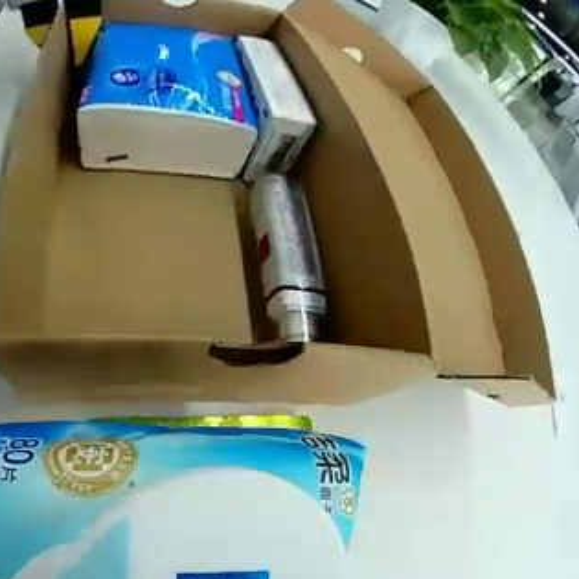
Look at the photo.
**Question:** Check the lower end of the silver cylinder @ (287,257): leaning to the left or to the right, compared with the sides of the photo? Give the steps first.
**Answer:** Ends: lower (300,342); upper (268,174)
Result: right

